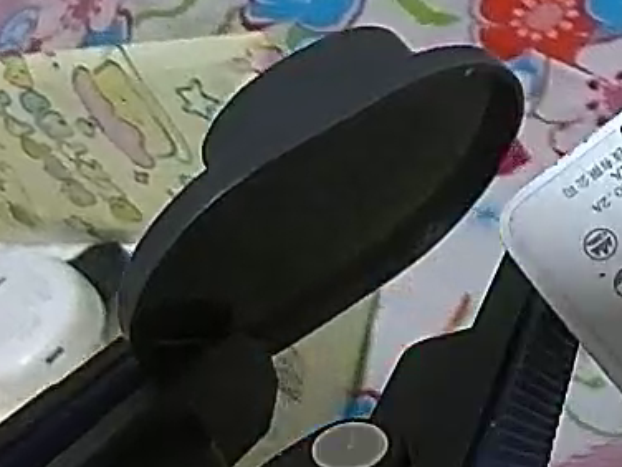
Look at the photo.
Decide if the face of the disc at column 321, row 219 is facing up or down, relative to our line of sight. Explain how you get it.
Normal (right, down, forward): x=0.52, y=0.64, z=-0.57
Result: Down.
